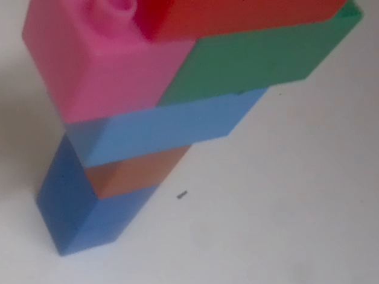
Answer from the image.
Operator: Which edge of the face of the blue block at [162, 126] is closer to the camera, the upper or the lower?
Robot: The upper edge.
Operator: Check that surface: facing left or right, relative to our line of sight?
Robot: Right.
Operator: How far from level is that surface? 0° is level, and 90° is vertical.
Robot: 86 degrees.
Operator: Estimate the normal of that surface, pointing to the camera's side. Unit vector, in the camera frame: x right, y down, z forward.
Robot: (0.49, 0.72, -0.49)
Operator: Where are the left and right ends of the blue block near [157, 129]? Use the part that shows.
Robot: [68, 150] and [265, 105]
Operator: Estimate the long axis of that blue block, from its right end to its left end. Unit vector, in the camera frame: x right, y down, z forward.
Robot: (-0.78, 0.09, -0.61)
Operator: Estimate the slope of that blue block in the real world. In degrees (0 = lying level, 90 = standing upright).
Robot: 7 degrees.
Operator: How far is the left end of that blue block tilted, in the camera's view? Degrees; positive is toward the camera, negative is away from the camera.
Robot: 36
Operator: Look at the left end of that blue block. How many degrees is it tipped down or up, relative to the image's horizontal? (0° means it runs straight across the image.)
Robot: Down by 13 degrees.
